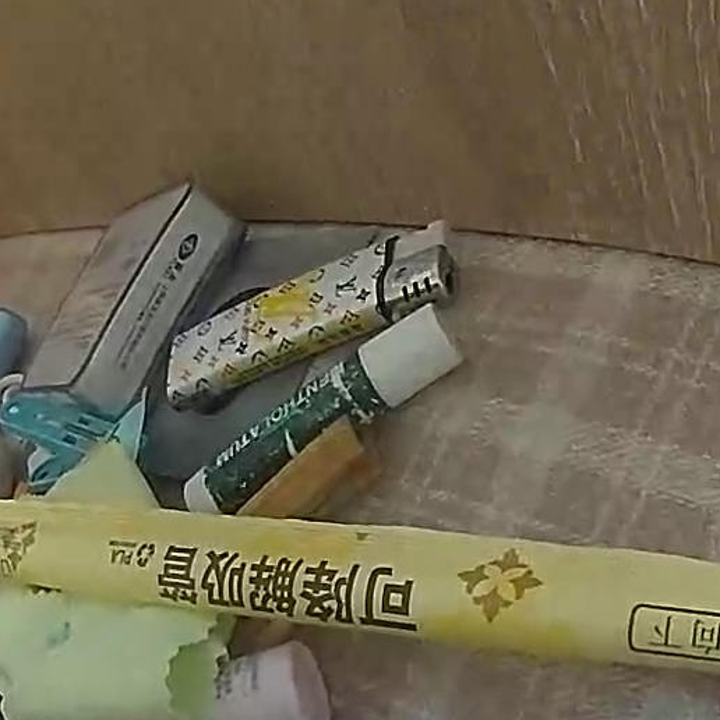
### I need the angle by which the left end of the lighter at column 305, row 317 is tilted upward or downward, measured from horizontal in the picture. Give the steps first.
Ends: left column 162, row 388; right column 455, row 256
Result: Down by 24 degrees

